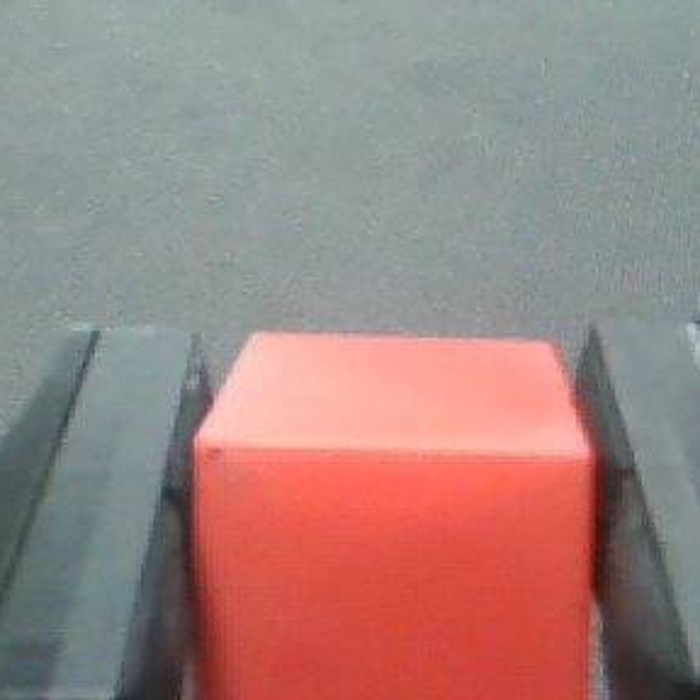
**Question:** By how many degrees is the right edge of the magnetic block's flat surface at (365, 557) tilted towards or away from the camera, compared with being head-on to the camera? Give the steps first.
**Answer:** Normal (right, down, forward): (-0.07, 0.32, -0.94)
Result: towards the camera by 4 deg

